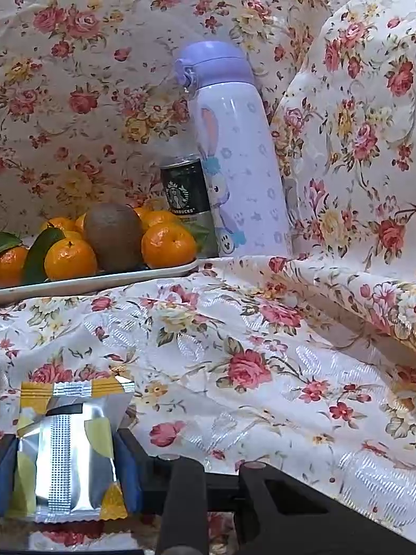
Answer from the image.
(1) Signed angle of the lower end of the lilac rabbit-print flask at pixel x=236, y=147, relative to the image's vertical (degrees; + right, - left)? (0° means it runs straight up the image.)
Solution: 12
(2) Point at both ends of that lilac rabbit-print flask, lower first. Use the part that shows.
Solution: x=254, y=259 and x=208, y=39
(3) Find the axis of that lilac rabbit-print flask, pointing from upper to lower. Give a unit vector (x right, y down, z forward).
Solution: [0.11, 0.98, 0.18]
